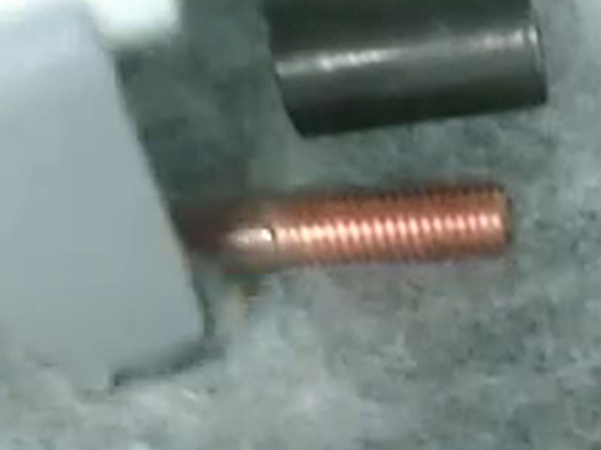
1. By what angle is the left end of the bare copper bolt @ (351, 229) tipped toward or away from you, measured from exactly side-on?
away by 7°
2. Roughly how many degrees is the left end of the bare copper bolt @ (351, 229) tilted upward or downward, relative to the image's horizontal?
down by 3°
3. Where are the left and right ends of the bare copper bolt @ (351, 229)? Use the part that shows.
(180, 238) and (510, 220)
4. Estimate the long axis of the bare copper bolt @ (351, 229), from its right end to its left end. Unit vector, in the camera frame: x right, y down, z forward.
x=-0.98, y=0.11, z=0.16
